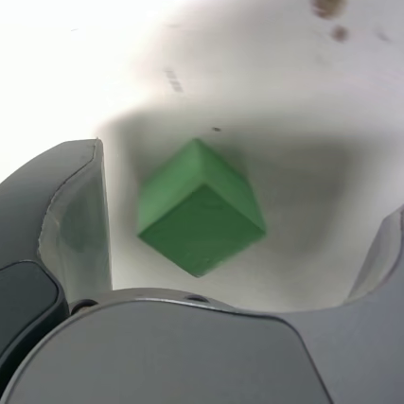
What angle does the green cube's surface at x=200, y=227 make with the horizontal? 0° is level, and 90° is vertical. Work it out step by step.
Normal (right, down, forward): [0.10, 0.59, -0.80]
Up: [0.10, 0.60, -0.79]
Result: 1°
